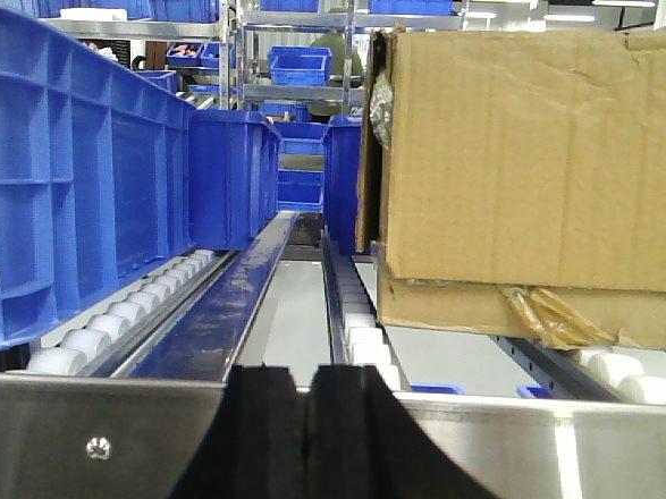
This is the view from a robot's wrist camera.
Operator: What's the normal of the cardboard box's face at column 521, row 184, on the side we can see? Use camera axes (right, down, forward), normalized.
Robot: (-0.07, 0.07, -0.99)
